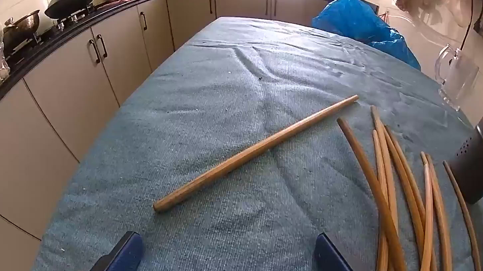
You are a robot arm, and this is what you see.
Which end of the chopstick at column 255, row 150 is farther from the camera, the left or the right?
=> Right
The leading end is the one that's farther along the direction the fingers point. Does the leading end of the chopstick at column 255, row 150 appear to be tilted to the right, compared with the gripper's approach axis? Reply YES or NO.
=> YES
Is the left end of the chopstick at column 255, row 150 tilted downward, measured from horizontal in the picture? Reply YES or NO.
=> YES
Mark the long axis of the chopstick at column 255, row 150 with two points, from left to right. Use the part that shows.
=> column 153, row 208 and column 357, row 95
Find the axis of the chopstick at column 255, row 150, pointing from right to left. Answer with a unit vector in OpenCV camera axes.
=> [-0.79, 0.39, -0.47]
